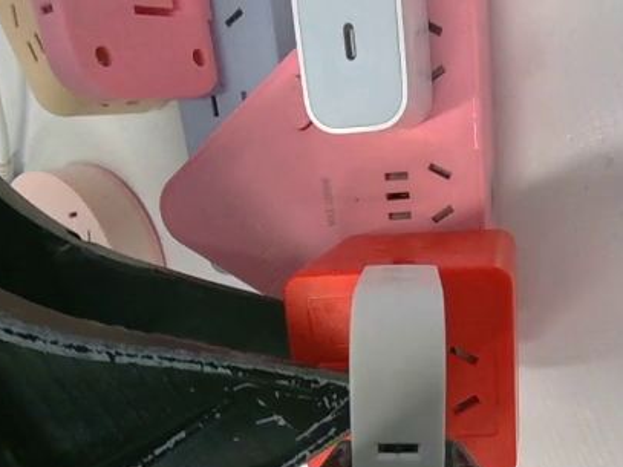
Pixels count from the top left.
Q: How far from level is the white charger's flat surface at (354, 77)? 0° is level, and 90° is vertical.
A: 23 degrees.
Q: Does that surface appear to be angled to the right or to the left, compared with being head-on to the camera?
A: To the left.
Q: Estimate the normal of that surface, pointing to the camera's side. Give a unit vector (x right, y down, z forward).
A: [-0.25, 0.26, -0.93]
